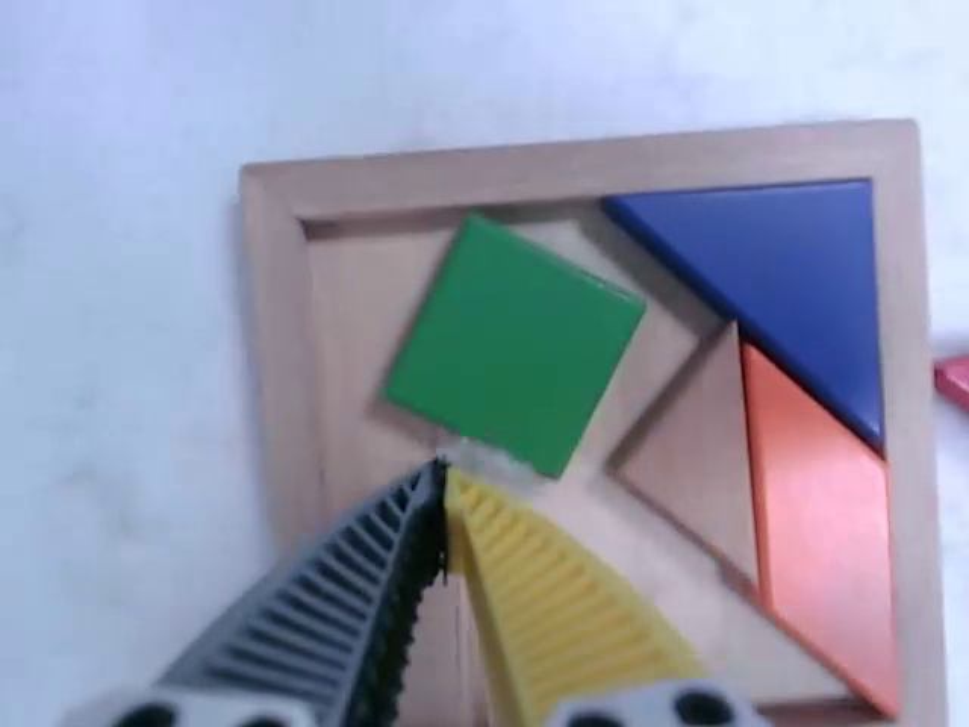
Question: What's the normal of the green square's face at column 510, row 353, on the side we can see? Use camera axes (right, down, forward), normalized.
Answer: (0.00, 0.07, -1.00)

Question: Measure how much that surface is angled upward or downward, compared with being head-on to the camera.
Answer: down by 3°

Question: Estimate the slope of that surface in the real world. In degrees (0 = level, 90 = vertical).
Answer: 3°

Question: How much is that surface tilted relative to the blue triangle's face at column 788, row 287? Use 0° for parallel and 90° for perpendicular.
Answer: 0°

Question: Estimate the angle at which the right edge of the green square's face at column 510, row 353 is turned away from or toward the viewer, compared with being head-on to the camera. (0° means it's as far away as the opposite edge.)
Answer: away by 2°

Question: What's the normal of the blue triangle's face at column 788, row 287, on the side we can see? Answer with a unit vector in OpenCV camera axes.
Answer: (-0.01, 0.08, -1.00)

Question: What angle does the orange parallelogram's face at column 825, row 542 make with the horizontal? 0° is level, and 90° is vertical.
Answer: 4°

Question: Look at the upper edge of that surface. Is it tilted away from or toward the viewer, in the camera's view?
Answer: toward

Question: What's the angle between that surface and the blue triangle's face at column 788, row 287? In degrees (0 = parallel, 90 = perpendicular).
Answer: 4°

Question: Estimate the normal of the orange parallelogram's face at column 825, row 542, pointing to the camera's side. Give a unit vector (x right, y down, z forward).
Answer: (0.06, 0.10, -0.99)

